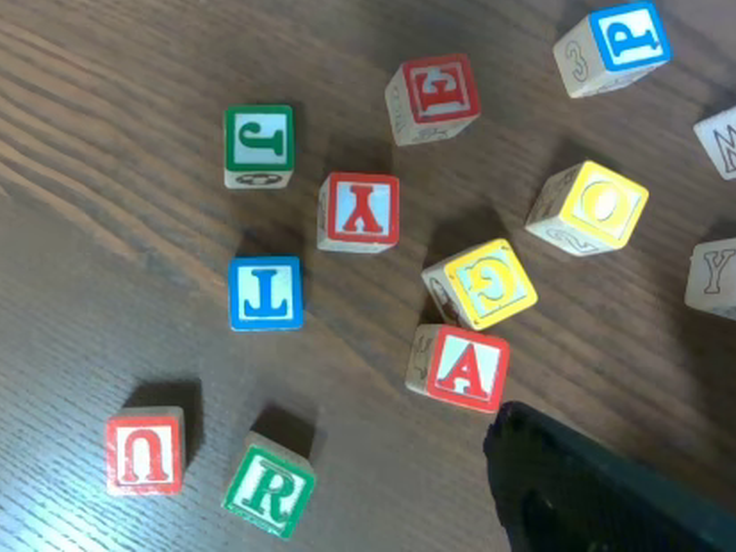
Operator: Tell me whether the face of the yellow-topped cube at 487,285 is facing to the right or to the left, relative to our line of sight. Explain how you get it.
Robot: Normal (right, down, forward): [0.24, -0.08, -0.97]
Result: to the right
